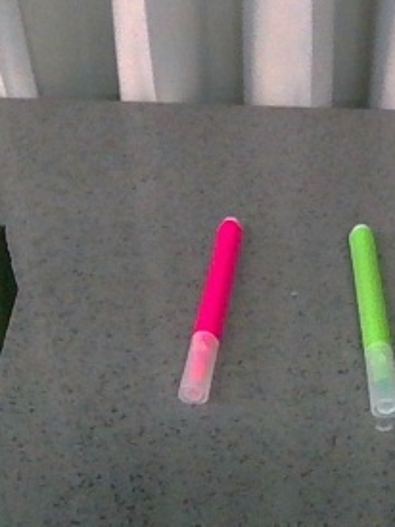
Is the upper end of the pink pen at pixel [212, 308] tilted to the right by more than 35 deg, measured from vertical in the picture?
No
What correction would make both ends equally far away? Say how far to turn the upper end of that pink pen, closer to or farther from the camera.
Turn it 44 deg closer to the camera
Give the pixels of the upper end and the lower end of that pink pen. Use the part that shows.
[233, 218] and [190, 404]
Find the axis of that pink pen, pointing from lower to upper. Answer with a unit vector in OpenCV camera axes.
x=0.18, y=-0.67, z=0.72
